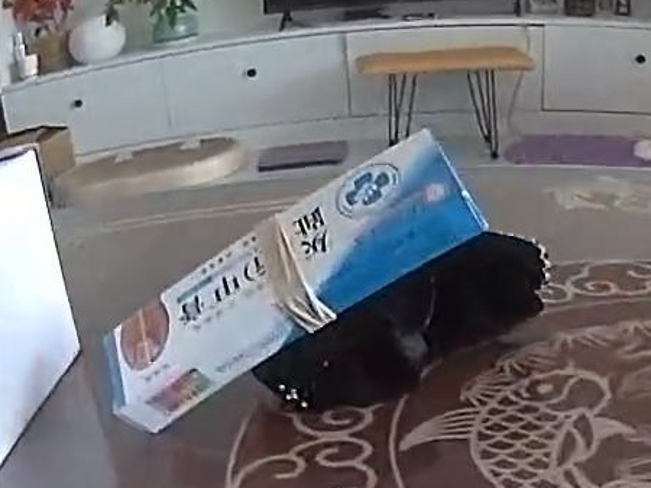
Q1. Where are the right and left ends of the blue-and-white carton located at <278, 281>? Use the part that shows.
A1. <458, 173> and <108, 403>

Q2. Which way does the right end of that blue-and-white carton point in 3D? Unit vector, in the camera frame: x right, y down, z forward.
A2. x=0.83, y=-0.53, z=-0.15

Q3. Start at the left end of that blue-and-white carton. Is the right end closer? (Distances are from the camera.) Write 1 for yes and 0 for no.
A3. 1

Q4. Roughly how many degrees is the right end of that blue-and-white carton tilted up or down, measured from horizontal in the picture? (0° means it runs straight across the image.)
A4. 33 deg up

